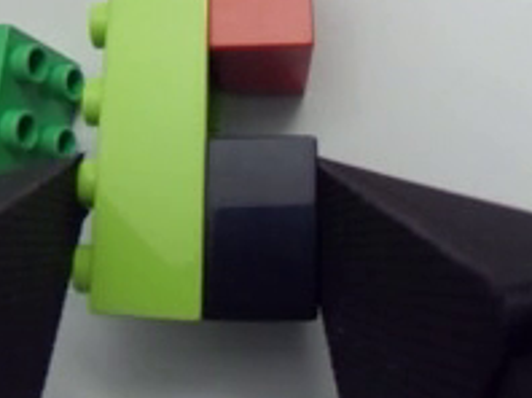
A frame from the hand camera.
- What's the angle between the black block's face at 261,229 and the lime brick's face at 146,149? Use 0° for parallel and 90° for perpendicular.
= 5°
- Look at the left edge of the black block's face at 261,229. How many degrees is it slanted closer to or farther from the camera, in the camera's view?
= 1° closer
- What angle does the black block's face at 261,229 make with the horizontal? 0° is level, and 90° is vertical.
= 18°
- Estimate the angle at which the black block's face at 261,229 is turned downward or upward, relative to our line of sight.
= 1° up
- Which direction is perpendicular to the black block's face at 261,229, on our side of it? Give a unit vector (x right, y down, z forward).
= (0.02, -0.06, -1.00)
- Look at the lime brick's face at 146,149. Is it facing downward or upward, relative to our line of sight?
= up
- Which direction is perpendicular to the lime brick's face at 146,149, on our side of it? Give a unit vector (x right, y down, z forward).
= (-0.05, -0.12, -0.99)
